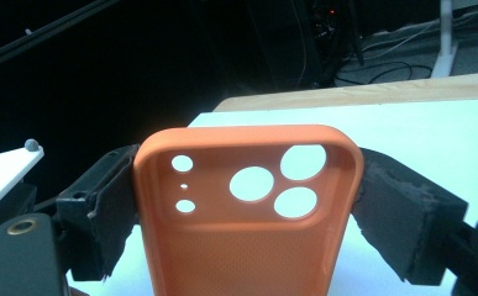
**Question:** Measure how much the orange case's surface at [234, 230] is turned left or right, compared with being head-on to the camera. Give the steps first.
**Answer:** Normal (right, down, forward): [0.07, 0.31, -0.95]
Result: 3 degrees right

